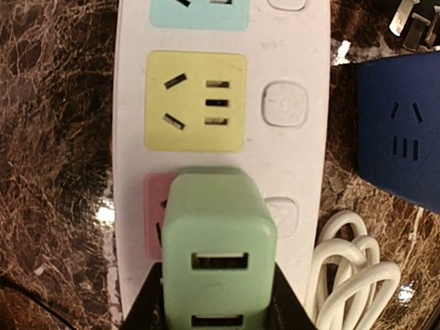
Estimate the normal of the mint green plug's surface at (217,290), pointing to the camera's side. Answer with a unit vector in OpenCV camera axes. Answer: (0.06, 0.21, -0.98)
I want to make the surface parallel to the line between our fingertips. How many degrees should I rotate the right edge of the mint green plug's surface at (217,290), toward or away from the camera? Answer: Turn it toward the camera by 4 degrees.
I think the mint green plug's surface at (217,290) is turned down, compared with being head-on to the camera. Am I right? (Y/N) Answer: Y
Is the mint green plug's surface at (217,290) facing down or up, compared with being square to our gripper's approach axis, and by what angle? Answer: Up by 22 degrees.
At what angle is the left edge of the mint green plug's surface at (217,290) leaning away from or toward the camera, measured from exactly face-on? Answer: Toward by 4 degrees.
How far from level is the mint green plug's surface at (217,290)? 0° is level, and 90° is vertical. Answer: 3 degrees.
